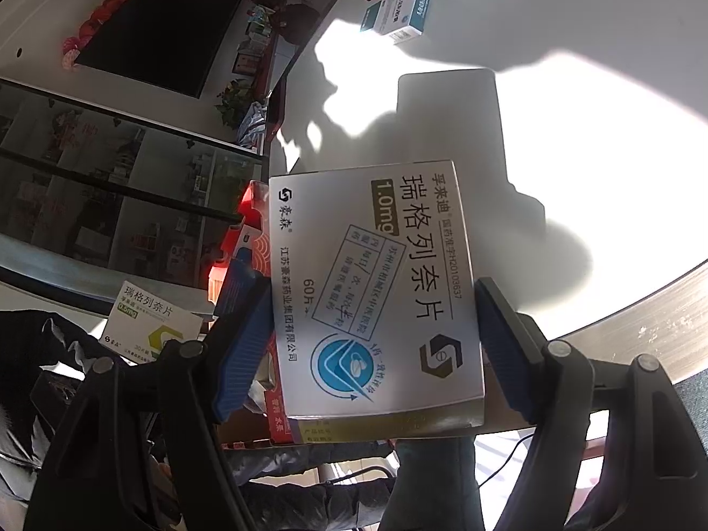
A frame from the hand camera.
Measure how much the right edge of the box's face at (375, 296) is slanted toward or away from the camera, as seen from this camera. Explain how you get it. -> Normal (right, down, forward): (-0.08, -0.15, -0.99)
Result: toward by 1 degree
